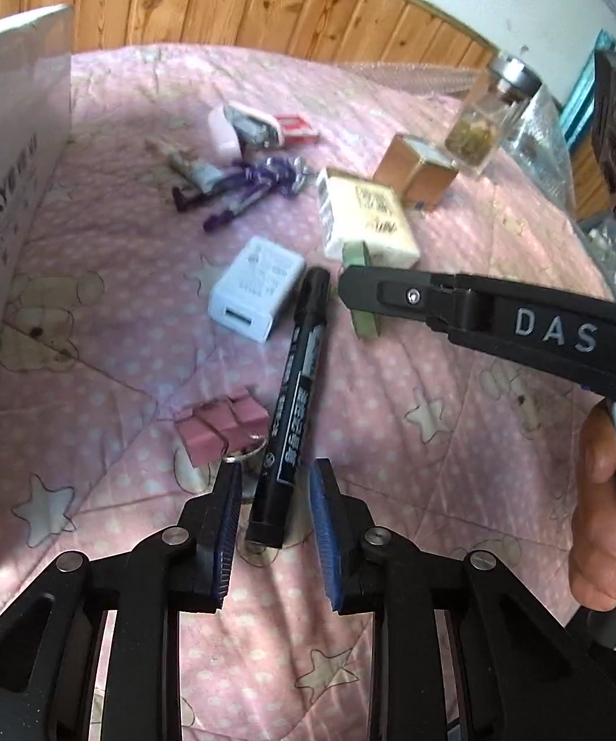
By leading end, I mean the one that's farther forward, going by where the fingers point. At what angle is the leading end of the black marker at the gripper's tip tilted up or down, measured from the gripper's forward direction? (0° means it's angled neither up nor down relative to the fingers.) 45 degrees up
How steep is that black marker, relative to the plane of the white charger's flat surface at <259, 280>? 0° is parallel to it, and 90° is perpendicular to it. 3 degrees
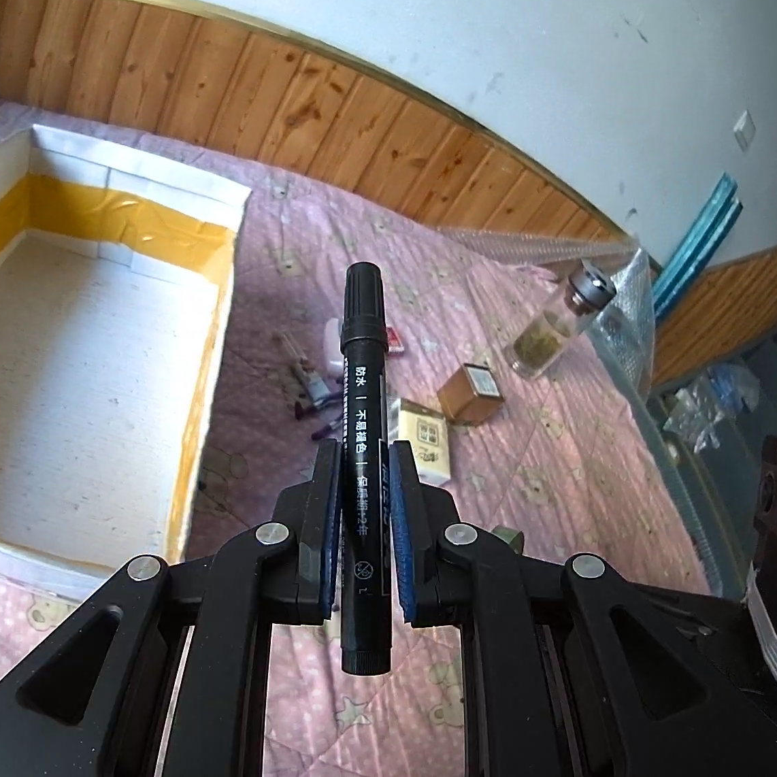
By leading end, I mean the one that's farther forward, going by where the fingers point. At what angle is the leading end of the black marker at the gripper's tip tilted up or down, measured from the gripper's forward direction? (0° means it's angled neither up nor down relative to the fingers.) 45 degrees up
